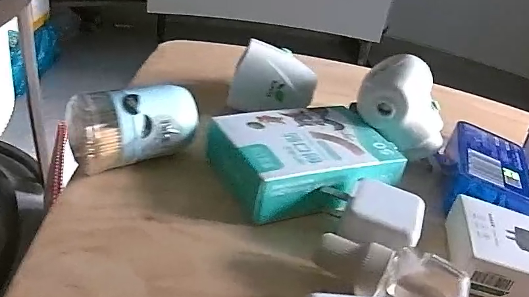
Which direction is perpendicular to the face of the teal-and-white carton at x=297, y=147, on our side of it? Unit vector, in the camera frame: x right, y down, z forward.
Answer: (0.14, -0.84, -0.52)
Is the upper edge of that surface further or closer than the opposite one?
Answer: further
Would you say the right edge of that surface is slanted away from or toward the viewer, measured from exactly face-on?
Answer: away
